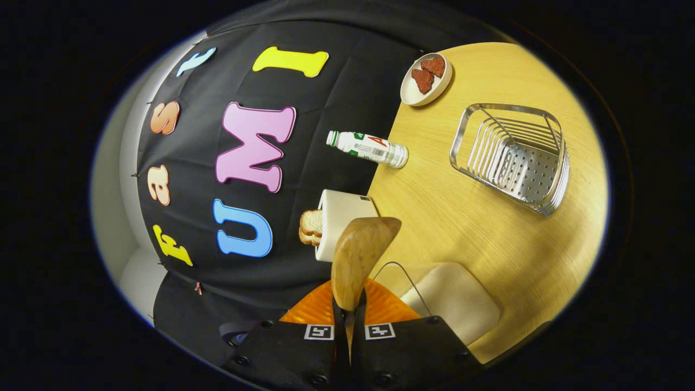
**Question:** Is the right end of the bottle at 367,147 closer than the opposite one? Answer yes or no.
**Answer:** no

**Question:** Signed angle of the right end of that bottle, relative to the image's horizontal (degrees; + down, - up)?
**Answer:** 15

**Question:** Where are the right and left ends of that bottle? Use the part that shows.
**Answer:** 407,160 and 326,137

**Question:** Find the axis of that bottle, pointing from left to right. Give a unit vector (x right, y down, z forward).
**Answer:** (0.96, 0.25, 0.13)

